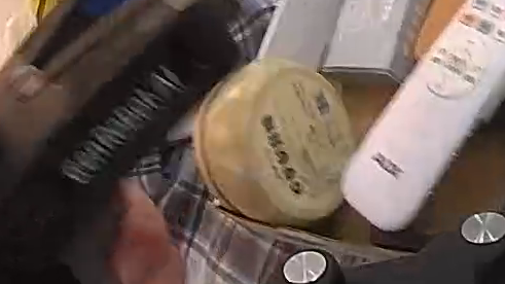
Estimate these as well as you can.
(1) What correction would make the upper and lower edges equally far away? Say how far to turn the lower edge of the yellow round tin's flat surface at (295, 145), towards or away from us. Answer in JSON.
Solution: {"turn": "away", "degrees": 4}
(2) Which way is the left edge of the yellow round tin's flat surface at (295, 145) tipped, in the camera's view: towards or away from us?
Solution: towards
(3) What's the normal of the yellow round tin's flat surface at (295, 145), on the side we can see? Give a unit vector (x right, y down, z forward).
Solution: [0.56, -0.05, -0.83]
